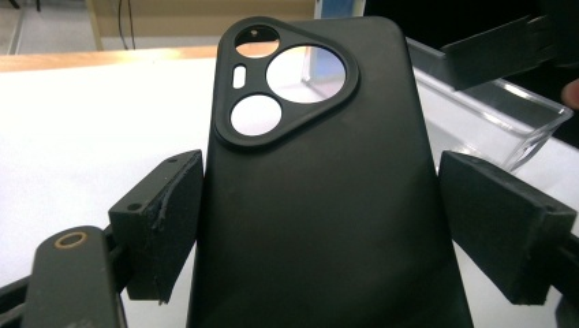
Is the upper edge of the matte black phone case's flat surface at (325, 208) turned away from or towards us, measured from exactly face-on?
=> Away from us.
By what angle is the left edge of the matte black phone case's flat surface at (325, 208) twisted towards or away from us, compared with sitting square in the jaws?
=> 4 degrees away from us.
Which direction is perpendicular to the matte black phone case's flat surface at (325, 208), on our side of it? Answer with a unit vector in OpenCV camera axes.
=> (-0.07, -0.36, -0.93)
